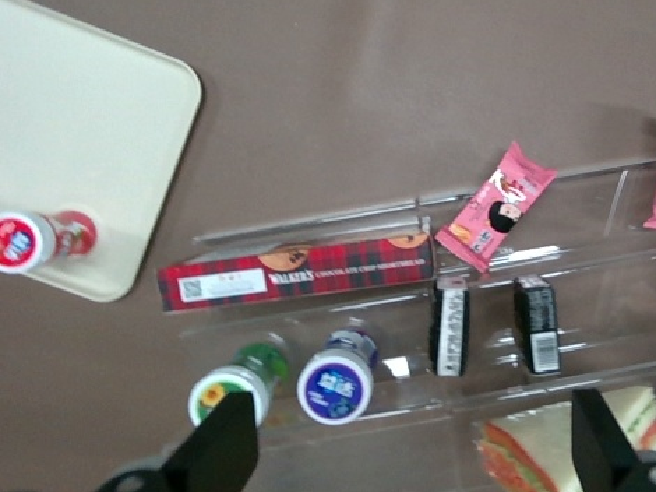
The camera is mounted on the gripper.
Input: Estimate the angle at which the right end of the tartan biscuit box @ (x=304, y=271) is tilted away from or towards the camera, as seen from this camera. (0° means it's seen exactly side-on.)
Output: towards by 15°
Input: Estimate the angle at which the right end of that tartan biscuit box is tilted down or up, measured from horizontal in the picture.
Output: up by 6°
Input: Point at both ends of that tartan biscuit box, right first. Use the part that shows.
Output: (x=433, y=257) and (x=158, y=287)
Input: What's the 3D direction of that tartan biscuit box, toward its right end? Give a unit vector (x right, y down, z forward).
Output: [0.97, -0.10, -0.20]
